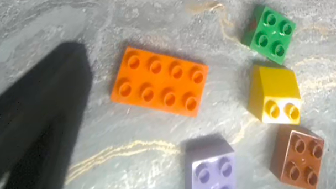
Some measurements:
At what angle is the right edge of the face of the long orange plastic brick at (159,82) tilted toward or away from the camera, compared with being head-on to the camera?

7 degrees away.

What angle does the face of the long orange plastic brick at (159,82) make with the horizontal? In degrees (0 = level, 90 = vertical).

3 degrees.

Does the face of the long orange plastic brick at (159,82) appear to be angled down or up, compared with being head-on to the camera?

Down.

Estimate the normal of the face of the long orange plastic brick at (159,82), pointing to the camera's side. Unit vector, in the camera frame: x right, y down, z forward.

(0.14, 0.23, -0.96)

